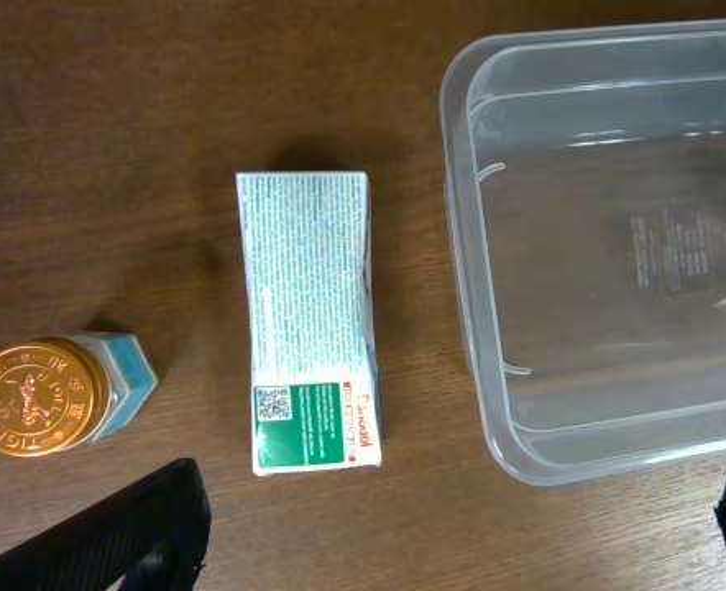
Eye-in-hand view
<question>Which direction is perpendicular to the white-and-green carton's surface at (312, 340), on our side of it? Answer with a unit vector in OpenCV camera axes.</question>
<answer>(-0.02, 0.01, -1.00)</answer>
